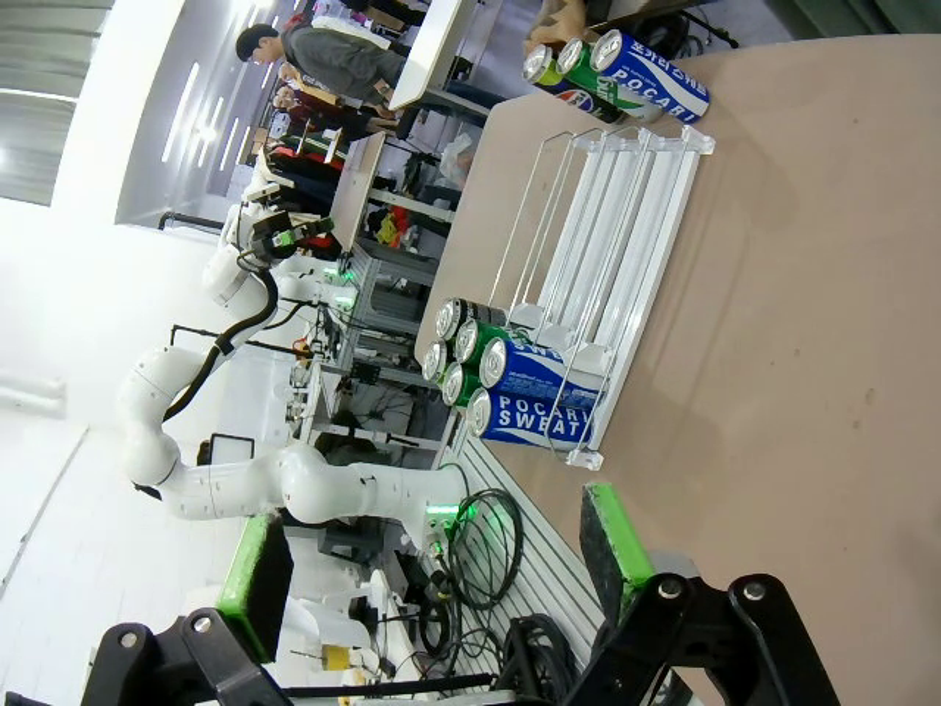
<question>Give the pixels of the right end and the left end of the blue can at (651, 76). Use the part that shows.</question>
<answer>(705, 111) and (596, 45)</answer>
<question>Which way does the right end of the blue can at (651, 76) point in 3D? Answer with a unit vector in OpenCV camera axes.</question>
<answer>x=0.90, y=0.21, z=0.38</answer>
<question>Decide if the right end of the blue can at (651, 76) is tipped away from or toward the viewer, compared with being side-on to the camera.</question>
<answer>away from the viewer</answer>
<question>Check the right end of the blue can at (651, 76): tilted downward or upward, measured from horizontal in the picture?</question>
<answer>downward</answer>
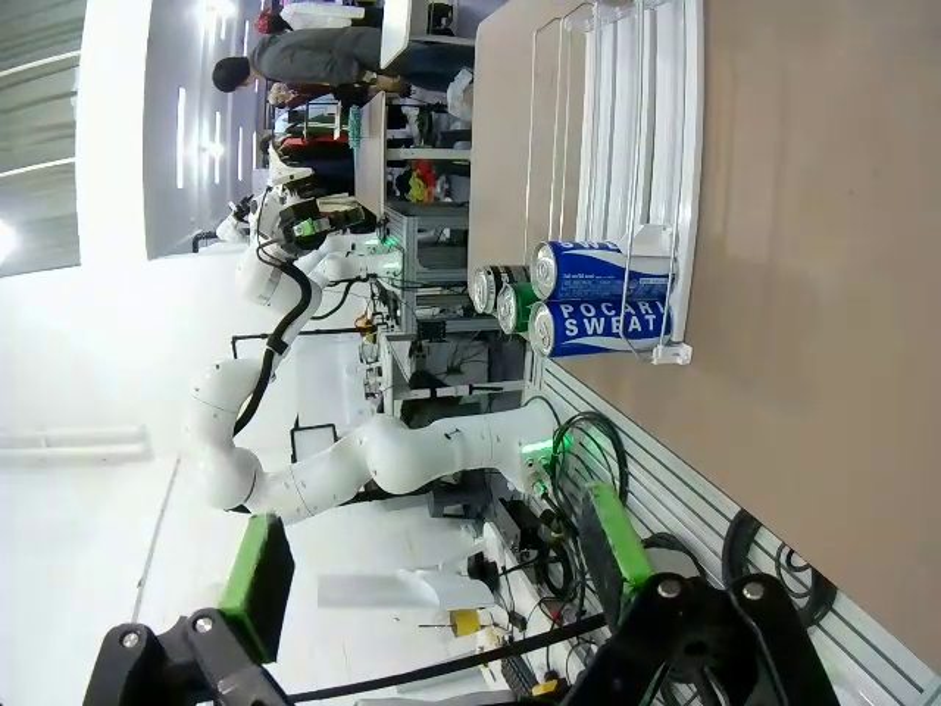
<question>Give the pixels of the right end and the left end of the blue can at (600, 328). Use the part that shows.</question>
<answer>(671, 327) and (529, 329)</answer>
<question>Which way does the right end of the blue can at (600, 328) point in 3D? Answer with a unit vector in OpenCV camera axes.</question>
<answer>x=0.94, y=-0.03, z=0.33</answer>
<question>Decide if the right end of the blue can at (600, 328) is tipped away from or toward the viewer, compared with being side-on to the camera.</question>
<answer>away from the viewer</answer>
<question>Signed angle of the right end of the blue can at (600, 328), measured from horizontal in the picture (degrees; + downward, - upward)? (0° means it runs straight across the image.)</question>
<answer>-1</answer>
